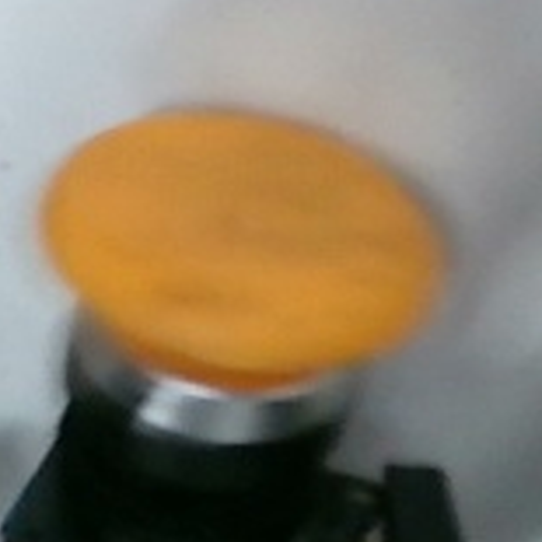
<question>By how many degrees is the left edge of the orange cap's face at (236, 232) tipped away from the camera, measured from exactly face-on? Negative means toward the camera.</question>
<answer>-2</answer>
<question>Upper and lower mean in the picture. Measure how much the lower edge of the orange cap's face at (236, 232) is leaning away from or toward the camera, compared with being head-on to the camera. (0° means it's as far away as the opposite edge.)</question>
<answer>toward by 34°</answer>
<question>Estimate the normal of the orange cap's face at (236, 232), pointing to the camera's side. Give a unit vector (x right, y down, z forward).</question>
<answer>[0.05, -0.54, -0.84]</answer>
